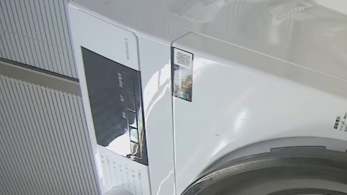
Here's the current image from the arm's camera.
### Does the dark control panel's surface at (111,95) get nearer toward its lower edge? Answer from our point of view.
No.

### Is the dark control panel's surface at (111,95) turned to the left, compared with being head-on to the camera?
Yes.

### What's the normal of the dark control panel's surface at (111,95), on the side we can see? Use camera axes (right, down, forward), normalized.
[-0.59, 0.39, -0.71]

